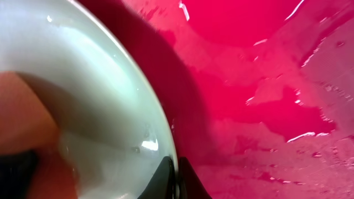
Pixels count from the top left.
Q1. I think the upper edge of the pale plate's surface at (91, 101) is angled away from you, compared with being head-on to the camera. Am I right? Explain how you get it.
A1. Normal (right, down, forward): (-0.20, 0.32, -0.92)
Result: no

